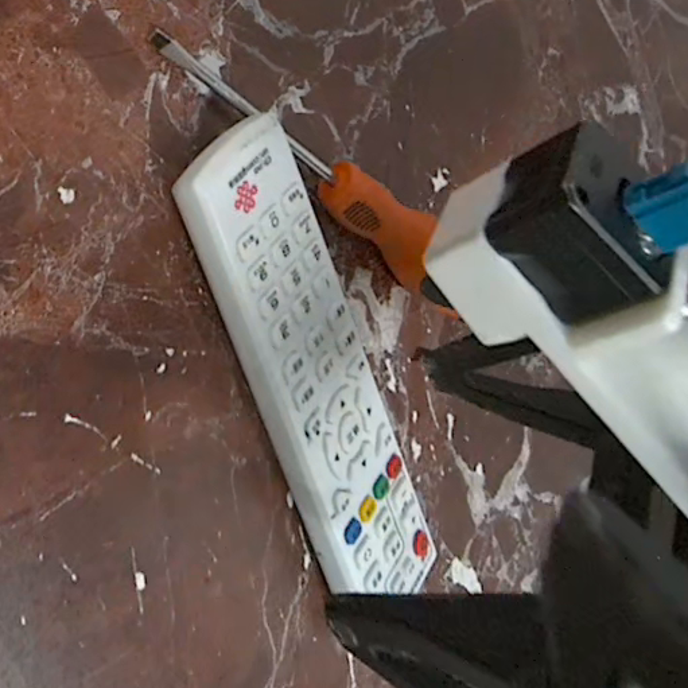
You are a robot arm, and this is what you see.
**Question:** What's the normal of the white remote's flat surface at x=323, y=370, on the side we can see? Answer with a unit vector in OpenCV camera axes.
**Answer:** [0.81, 0.07, -0.58]

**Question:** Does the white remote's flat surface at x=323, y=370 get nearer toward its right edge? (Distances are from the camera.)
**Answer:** No.

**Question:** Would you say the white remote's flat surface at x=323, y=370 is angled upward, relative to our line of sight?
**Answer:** No.

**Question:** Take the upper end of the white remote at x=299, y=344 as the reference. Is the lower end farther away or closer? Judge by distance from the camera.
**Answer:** Farther away.

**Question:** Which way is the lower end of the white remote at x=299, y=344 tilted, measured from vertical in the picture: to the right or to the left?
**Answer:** To the right.

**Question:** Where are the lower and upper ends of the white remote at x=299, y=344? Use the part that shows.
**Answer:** x=394, y=598 and x=219, y=130

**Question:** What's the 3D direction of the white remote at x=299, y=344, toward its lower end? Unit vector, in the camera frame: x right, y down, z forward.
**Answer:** [0.29, 0.81, 0.51]

